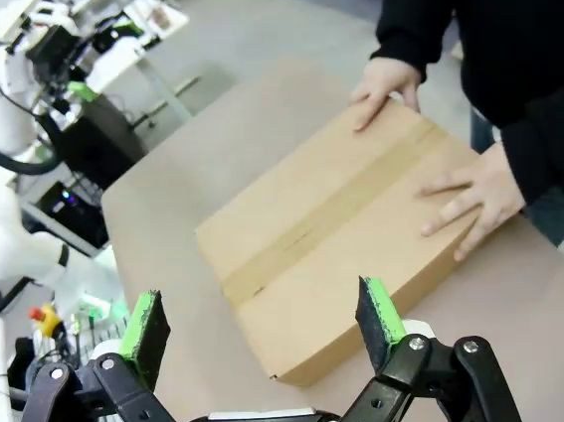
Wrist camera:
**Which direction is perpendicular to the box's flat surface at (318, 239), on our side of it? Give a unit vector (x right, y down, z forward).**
(-0.37, -0.50, -0.78)

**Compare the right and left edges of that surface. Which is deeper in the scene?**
Left.

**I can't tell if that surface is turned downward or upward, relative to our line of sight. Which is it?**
Up.

